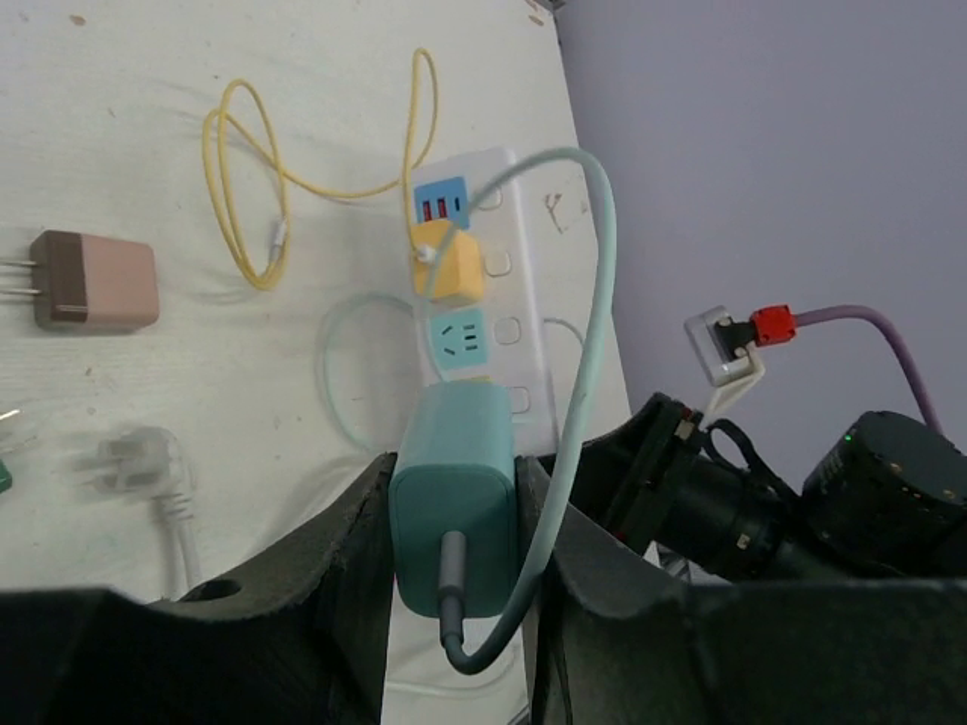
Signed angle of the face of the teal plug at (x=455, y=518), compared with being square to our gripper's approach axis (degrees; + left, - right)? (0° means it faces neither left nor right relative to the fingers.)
5

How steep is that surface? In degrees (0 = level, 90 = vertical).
57°

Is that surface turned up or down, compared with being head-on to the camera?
down

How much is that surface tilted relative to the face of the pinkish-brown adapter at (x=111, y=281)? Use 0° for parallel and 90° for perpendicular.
60°

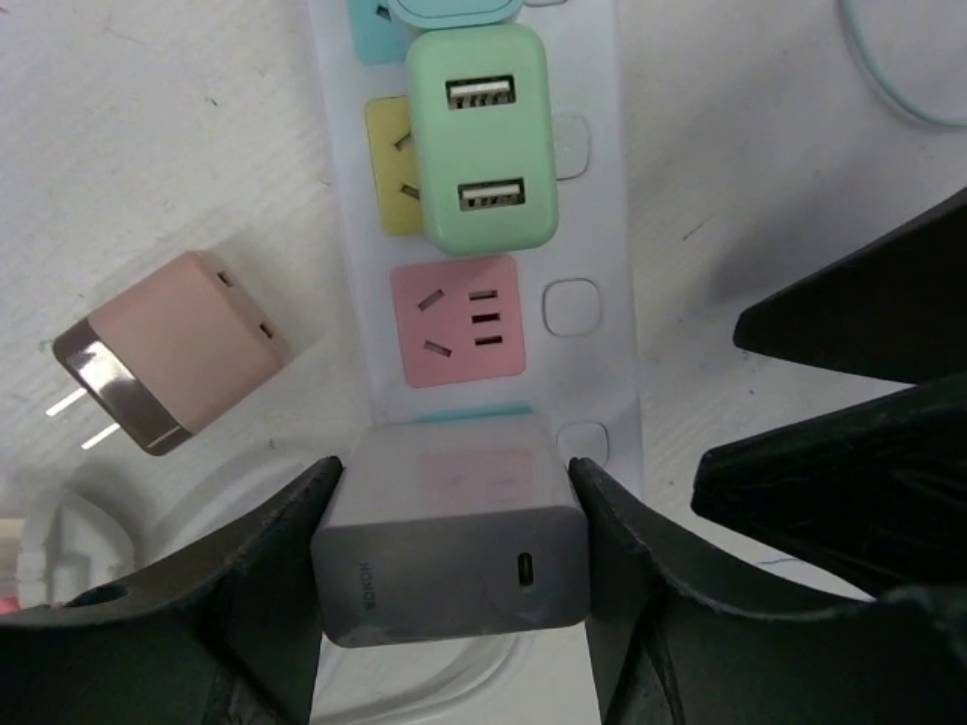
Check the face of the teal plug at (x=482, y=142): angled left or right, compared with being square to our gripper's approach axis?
right

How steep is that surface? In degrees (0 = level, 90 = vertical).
5°

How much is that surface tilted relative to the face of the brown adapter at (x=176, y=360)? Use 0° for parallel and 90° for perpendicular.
8°

